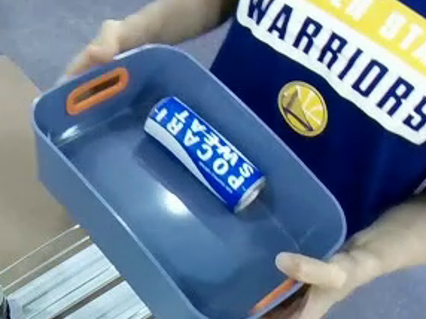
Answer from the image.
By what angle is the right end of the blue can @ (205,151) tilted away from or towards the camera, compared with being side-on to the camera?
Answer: Towards by 16°.
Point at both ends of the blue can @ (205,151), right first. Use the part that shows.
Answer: (253,199) and (154,106)
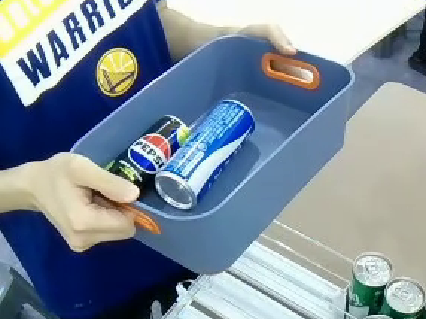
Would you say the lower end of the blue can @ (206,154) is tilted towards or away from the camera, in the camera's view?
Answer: Towards.
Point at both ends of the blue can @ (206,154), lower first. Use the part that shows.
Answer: (168,203) and (245,106)
